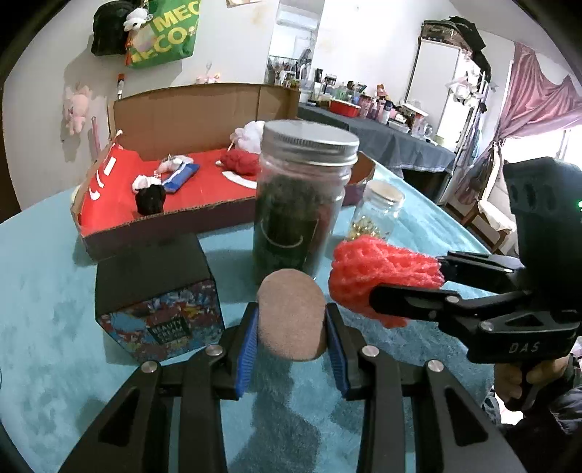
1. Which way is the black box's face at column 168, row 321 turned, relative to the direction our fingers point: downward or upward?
Down
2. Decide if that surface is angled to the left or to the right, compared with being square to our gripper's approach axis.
Right
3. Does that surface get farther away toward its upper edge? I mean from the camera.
No
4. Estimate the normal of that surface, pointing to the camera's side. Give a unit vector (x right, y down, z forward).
[0.54, 0.57, -0.62]
